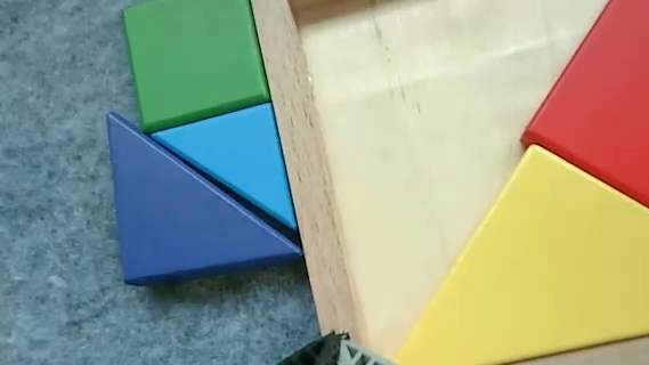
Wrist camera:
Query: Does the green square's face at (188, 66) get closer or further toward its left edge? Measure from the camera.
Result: further
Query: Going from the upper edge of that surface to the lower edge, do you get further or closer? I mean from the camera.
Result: closer
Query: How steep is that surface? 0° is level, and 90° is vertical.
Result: 2°
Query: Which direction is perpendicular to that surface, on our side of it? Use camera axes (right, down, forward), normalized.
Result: [-0.20, -0.25, -0.95]
